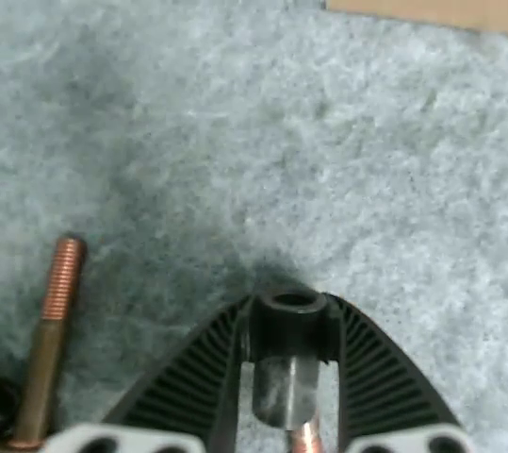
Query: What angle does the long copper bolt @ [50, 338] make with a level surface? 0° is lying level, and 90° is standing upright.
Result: 2 degrees
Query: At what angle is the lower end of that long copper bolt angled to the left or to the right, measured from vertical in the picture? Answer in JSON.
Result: {"direction": "left", "degrees": 11}
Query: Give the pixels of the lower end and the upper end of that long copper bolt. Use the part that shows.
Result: [28, 450] and [71, 237]
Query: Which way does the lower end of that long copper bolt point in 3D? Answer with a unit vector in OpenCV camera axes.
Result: (-0.13, 0.98, -0.17)
